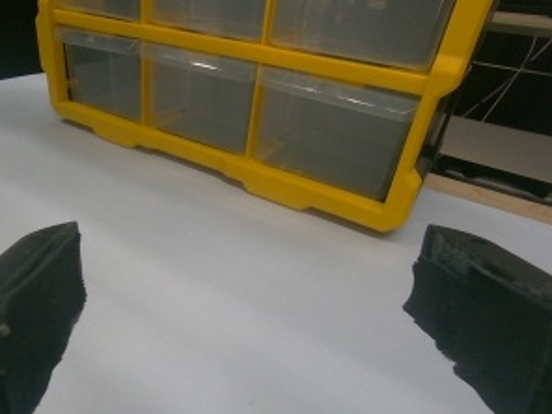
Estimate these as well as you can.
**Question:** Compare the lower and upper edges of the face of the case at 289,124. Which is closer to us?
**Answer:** the upper edge

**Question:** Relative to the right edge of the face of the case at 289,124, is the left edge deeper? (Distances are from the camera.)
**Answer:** yes

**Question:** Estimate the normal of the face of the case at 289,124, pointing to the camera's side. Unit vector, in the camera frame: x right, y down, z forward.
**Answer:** (-0.44, 0.36, -0.82)

